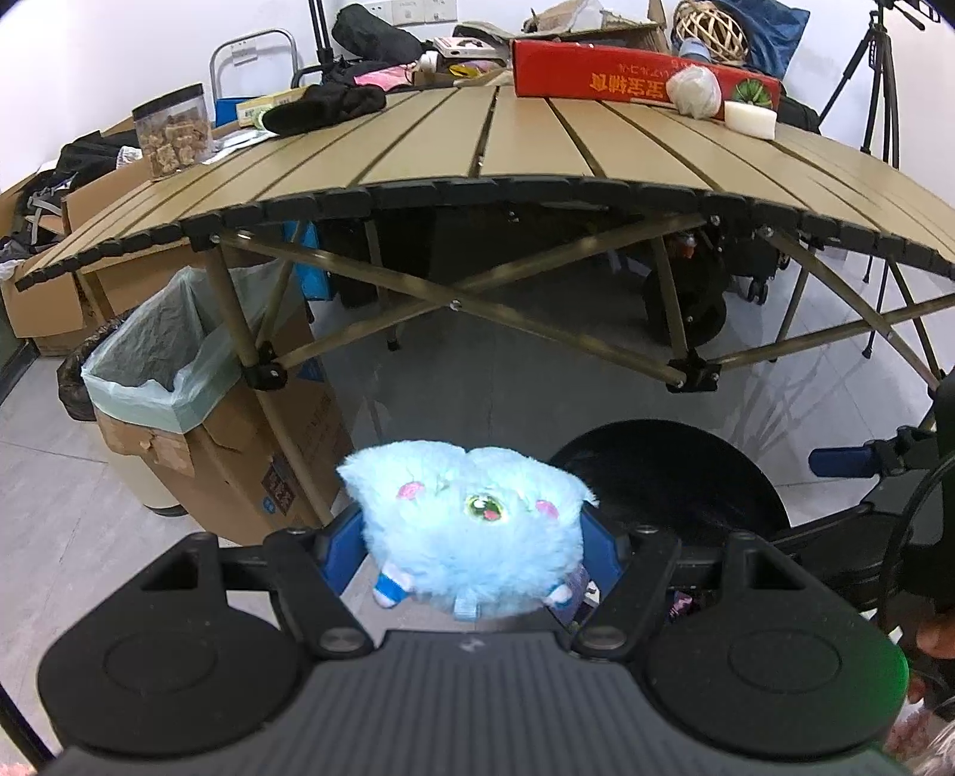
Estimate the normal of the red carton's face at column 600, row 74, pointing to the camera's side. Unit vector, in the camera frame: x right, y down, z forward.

x=-0.13, y=0.73, z=-0.68

